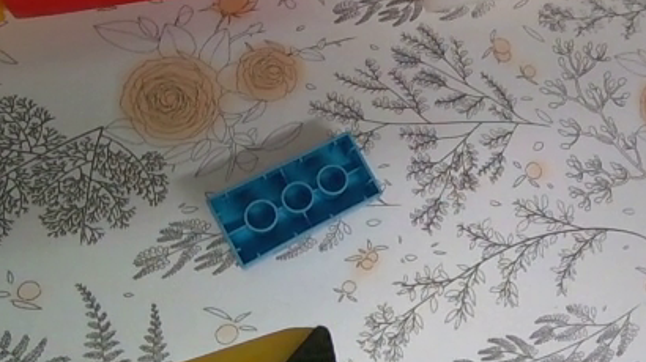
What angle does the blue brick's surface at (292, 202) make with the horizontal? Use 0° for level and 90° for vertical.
1 deg

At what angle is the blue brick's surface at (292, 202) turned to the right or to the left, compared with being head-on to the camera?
3 deg to the right

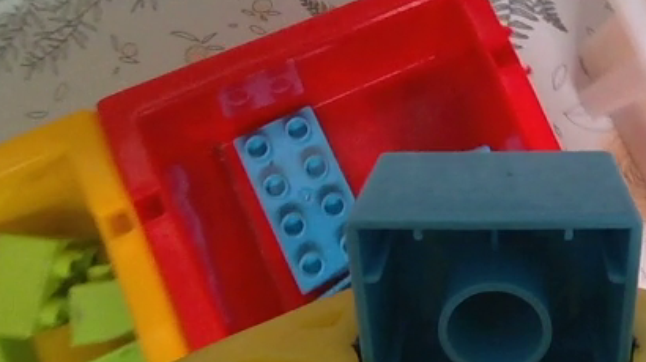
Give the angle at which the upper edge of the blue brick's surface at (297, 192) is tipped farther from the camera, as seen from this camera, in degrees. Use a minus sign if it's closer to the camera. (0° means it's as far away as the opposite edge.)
1

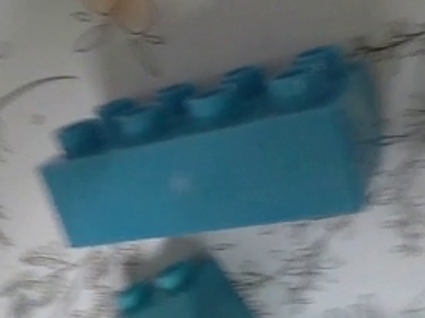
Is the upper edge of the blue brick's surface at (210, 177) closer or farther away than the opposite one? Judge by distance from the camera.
closer

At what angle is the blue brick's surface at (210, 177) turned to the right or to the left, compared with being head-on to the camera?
23 deg to the left

